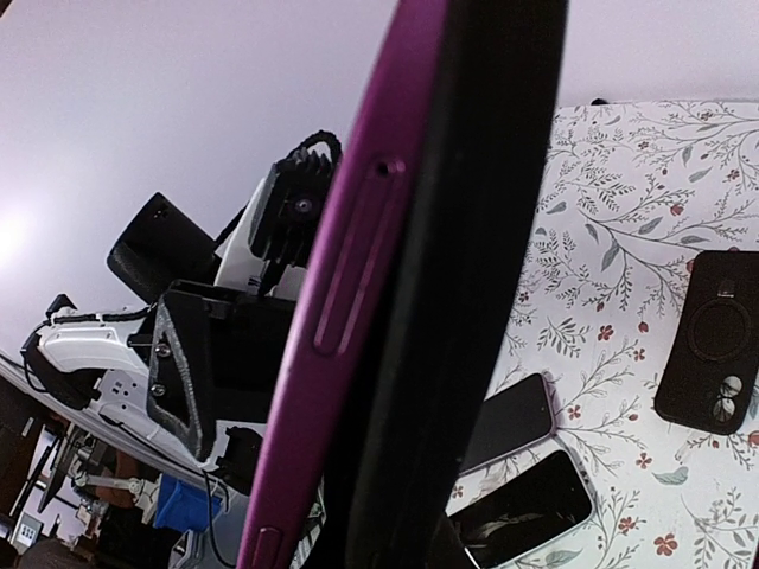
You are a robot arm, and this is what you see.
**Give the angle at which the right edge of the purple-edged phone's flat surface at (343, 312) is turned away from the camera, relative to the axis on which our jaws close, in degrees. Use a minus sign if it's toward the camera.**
-4

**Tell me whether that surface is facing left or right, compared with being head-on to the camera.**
Left

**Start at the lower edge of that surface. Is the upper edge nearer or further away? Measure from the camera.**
Nearer

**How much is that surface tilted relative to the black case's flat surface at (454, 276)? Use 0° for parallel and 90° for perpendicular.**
3°

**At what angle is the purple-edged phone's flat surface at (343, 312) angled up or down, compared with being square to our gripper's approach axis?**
14° up

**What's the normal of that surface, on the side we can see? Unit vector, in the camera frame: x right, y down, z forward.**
(-0.07, 0.21, -0.98)

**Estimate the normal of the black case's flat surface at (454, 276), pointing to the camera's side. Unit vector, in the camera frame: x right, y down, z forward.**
(-0.02, 0.19, -0.98)

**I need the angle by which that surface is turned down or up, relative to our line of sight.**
10° down

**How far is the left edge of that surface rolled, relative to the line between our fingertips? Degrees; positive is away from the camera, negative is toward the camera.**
1

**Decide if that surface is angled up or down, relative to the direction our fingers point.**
Up

